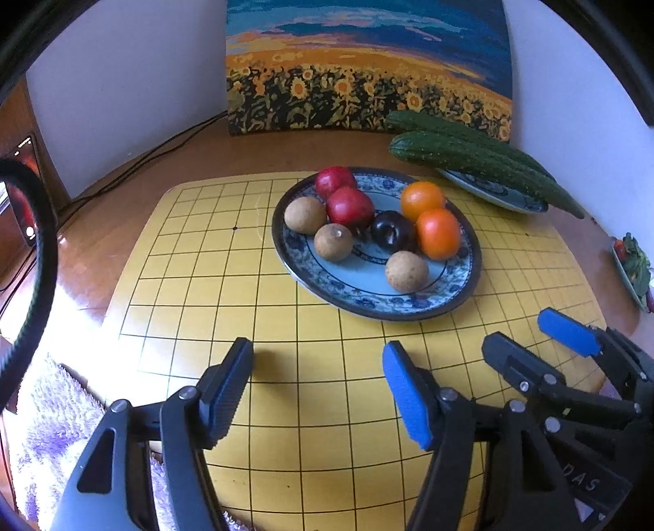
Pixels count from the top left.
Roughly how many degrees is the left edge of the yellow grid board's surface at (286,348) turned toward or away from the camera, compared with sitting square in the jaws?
0°

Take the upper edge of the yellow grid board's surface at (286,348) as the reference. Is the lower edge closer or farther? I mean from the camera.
closer

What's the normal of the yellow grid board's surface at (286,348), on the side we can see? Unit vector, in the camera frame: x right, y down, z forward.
(0.05, -0.63, -0.77)

